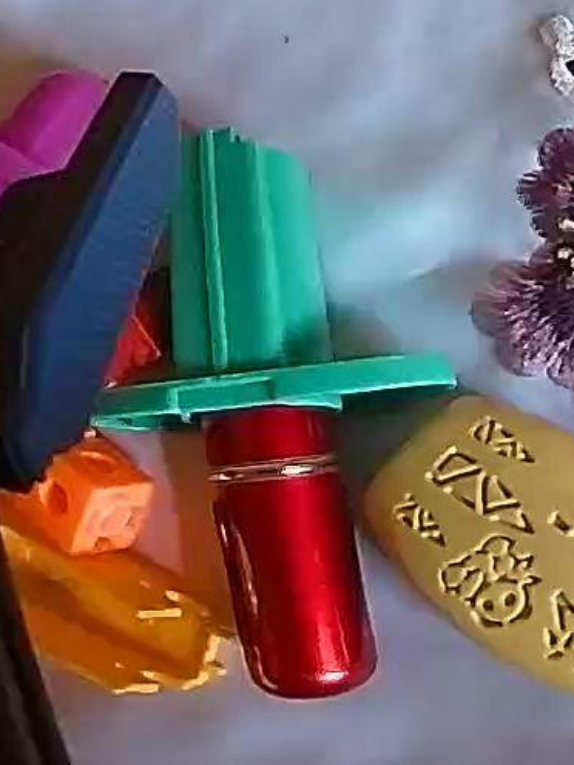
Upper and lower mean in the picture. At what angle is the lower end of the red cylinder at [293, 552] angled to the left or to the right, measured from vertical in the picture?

12 degrees right

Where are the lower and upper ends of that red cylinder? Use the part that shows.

[327, 696] and [264, 406]

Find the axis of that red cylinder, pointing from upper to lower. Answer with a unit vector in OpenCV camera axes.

[0.16, 0.99, -0.06]

